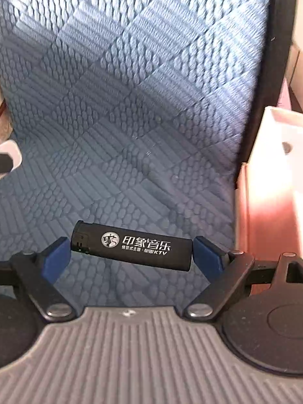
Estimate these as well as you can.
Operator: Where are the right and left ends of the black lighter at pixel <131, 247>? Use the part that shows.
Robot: <192, 258> and <71, 234>
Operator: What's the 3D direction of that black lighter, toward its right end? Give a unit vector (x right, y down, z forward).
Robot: (0.98, 0.16, -0.11)
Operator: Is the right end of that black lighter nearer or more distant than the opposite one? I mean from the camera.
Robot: nearer
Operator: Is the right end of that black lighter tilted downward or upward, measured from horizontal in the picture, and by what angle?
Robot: downward by 11 degrees
